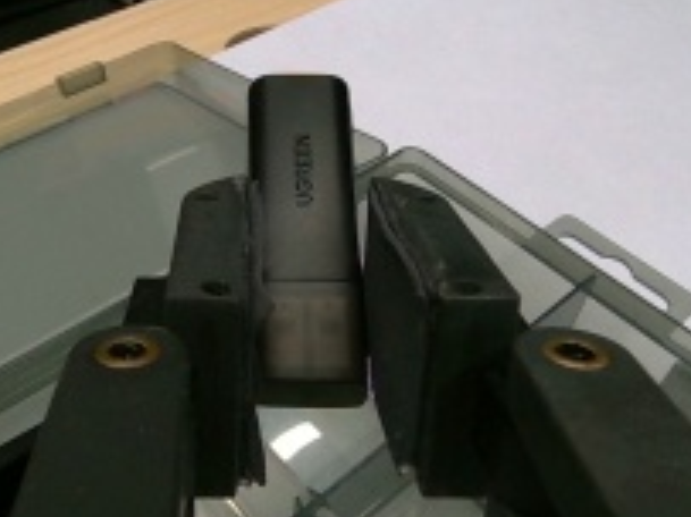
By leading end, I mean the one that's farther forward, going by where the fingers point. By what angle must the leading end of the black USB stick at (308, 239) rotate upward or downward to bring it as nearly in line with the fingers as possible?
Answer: turn it down by 45 degrees
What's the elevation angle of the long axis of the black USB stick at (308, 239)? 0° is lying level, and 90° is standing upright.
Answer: 17 degrees
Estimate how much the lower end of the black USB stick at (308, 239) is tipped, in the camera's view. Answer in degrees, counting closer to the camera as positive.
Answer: 29
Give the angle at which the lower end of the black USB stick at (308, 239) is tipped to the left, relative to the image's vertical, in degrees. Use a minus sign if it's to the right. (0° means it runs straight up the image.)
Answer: -5
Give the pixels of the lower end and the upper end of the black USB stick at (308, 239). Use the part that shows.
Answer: (323, 404) and (293, 74)
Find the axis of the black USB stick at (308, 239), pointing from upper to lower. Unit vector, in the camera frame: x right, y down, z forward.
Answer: [0.10, 0.90, -0.43]
